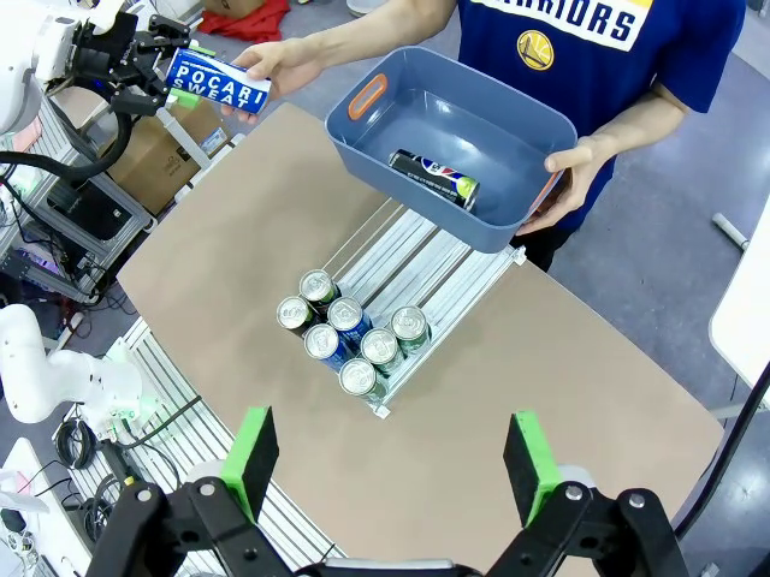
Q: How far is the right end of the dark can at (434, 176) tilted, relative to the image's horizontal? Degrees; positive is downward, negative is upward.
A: 26
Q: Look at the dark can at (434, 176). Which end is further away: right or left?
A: Left.
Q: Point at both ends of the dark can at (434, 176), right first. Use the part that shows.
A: (477, 197) and (390, 155)
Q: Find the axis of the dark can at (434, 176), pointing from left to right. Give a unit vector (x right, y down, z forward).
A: (0.83, 0.49, -0.26)
